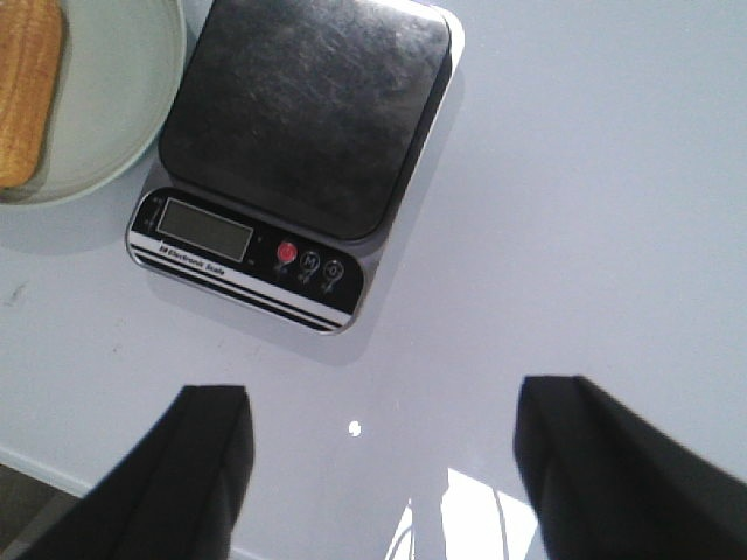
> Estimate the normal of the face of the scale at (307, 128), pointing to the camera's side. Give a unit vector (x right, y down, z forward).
x=-0.06, y=-0.03, z=-1.00
